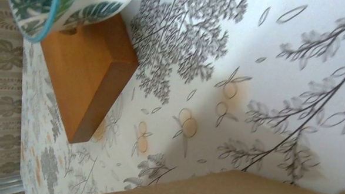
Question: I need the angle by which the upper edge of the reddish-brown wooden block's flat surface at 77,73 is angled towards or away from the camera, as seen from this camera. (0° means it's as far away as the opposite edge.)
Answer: Towards by 3°

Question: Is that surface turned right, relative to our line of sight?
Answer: No

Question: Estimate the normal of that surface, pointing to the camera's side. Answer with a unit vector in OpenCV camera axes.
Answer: x=-0.77, y=0.03, z=-0.63

